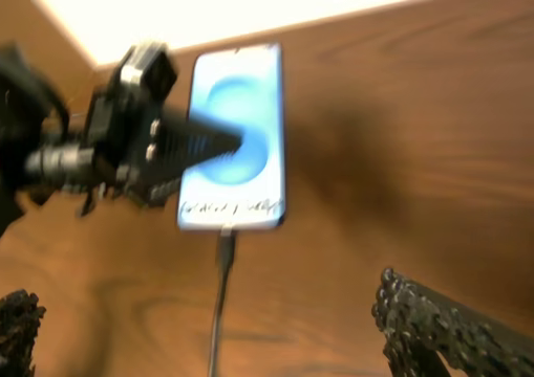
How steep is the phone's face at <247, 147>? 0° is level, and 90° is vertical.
16°.
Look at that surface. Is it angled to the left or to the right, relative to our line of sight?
To the left.
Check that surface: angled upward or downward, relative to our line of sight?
Upward.
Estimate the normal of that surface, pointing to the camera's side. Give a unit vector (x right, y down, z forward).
[-0.11, -0.42, -0.90]
